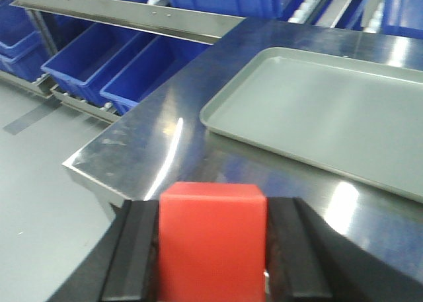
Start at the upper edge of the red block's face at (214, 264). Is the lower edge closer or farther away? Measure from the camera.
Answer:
farther away
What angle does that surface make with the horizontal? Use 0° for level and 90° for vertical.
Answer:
56°
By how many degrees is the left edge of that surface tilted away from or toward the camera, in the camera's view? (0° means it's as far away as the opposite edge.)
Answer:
4° toward
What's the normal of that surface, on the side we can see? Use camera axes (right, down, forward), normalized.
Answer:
[0.05, 0.18, -0.98]
